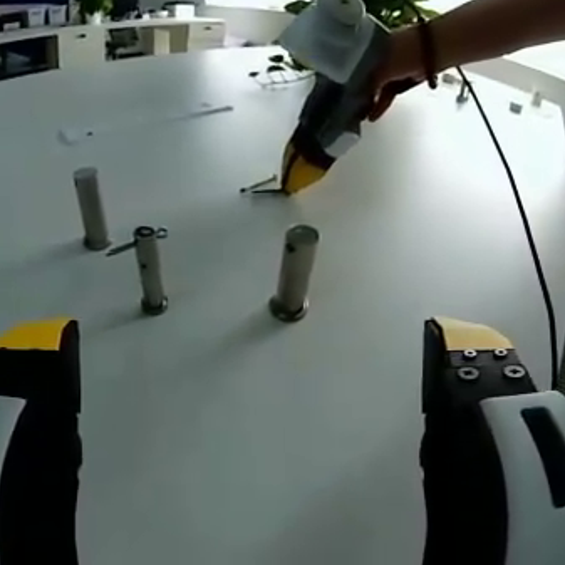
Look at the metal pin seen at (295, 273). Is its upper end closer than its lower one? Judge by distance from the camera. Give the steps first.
Ends: upper (303, 224); lower (286, 321)
Axis, lower to upper (right, down, forward): x=0.11, y=-0.72, z=-0.69
Result: yes
